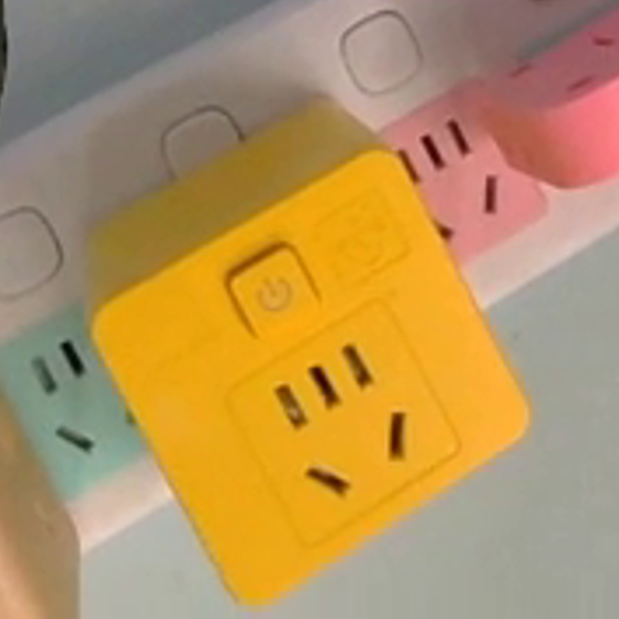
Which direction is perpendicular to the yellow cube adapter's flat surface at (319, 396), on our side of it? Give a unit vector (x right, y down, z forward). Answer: x=0.17, y=0.26, z=-0.95
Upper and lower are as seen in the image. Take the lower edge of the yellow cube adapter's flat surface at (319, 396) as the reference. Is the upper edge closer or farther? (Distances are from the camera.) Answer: Closer.
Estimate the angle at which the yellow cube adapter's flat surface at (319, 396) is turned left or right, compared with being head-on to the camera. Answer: 11 degrees right.
